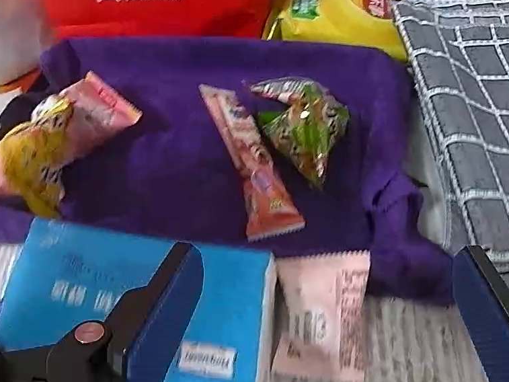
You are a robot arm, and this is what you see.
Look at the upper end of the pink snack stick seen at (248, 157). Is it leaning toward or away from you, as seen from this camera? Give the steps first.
Ends: upper (216, 78); lower (283, 236)
Axis, lower to upper (right, down, forward): x=-0.37, y=-0.87, z=0.32
Result: Away.
